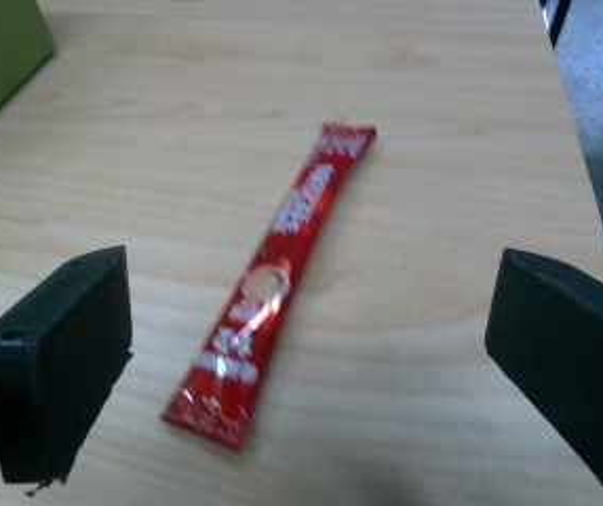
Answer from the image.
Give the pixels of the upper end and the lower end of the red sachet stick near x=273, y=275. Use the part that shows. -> x=347, y=117 and x=197, y=436
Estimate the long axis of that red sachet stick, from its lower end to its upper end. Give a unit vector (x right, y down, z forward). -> x=0.33, y=-0.74, z=0.59
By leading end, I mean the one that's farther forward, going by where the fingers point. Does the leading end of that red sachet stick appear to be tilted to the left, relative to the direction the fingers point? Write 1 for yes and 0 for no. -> 0
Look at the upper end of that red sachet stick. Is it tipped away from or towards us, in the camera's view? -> away
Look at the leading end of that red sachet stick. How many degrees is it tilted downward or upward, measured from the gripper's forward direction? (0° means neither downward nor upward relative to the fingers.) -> 35 deg up
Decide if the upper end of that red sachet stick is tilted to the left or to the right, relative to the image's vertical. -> right
